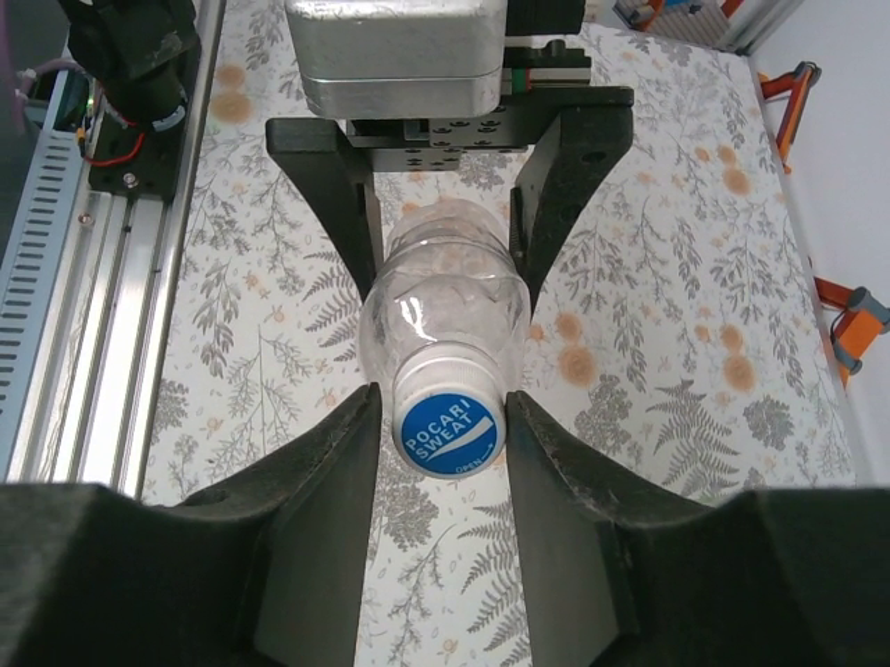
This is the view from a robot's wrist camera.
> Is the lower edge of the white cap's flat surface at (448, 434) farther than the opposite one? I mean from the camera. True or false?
true
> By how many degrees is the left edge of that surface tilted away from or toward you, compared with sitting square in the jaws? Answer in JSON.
{"direction": "toward", "degrees": 2}
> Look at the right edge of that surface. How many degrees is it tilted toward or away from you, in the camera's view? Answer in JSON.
{"direction": "away", "degrees": 2}
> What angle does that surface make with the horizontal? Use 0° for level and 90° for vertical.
43°
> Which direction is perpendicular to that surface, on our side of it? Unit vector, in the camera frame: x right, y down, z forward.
x=0.03, y=0.37, z=-0.93
